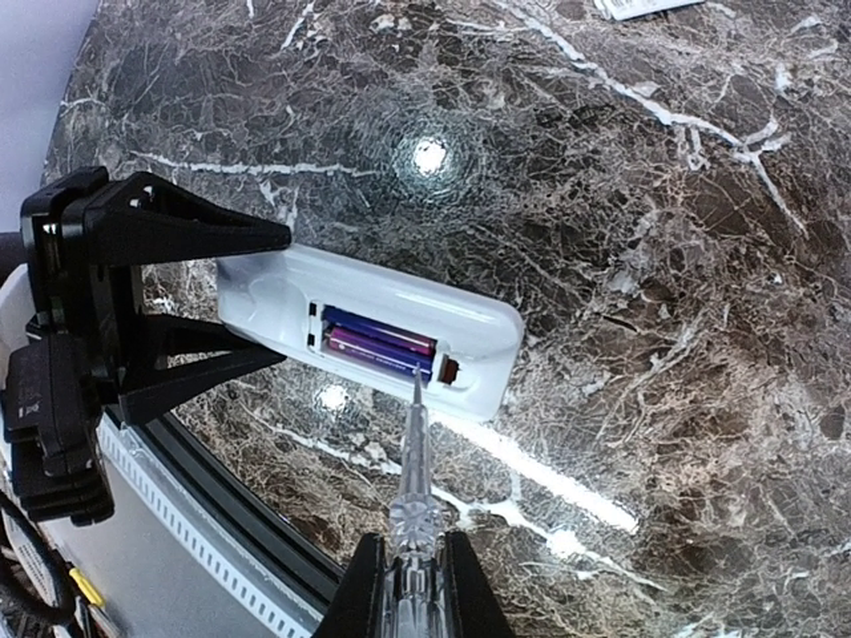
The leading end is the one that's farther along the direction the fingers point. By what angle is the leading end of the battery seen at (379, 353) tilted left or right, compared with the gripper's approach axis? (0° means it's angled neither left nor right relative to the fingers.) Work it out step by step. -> Ends: left (326, 336); right (432, 370)
Axis, right to left (right, down, forward): (-0.93, -0.27, 0.23)
Fingers: (-0.02, -0.43, 0.90)
Result: left by 70 degrees
